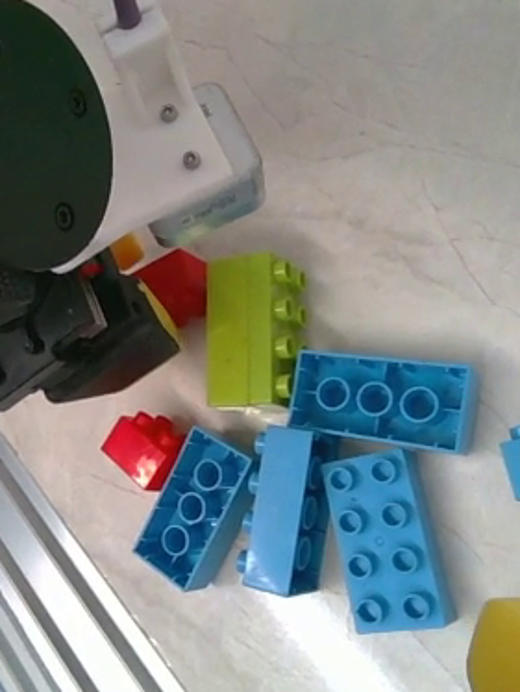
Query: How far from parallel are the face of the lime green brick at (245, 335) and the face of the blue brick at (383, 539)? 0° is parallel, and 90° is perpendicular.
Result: 1 degree
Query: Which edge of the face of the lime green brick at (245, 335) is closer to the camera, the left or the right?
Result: The right edge
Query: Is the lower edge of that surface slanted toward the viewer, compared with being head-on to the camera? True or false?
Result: True
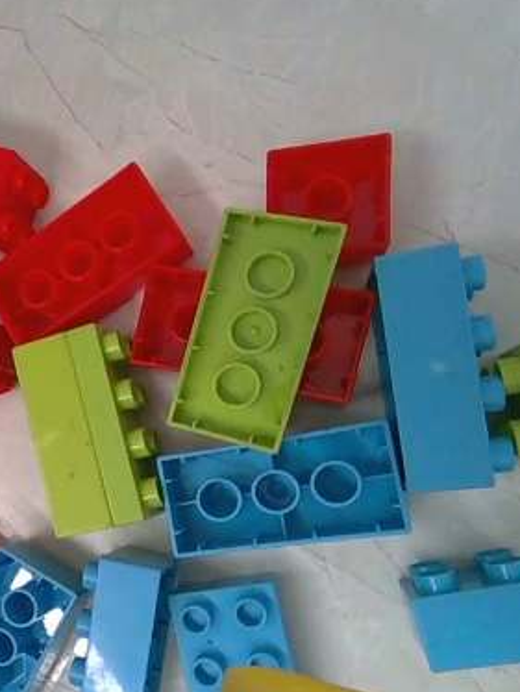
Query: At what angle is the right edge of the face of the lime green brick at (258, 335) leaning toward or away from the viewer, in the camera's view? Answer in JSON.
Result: {"direction": "toward", "degrees": 7}
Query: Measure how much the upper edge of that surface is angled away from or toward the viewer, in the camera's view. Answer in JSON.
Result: {"direction": "away", "degrees": 5}
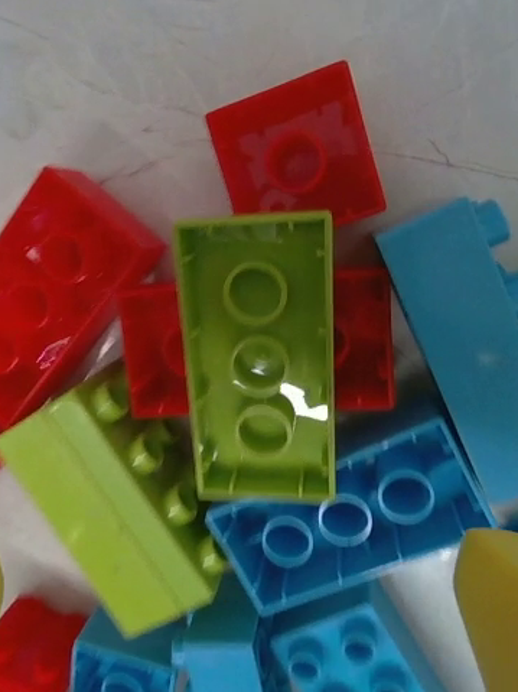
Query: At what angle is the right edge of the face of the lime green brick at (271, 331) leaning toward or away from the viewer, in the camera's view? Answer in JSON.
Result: {"direction": "toward", "degrees": 10}
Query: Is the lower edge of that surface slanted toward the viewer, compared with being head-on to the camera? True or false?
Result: False
